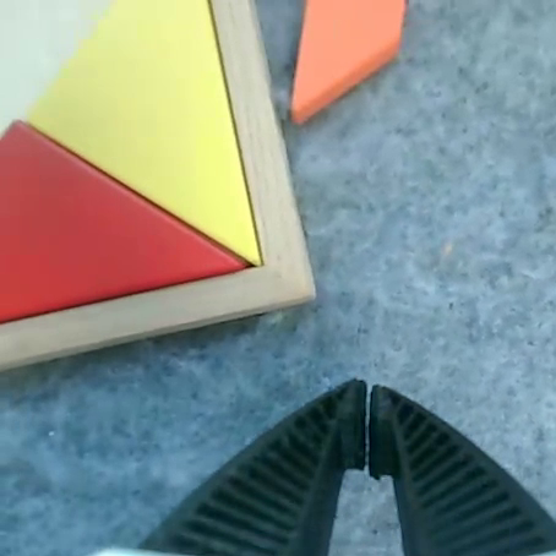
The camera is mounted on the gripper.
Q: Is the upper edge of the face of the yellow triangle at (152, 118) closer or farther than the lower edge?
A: farther
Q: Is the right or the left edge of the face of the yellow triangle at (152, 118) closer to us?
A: the right edge
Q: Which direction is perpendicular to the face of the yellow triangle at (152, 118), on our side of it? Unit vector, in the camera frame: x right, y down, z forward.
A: (-0.20, -0.19, -0.96)
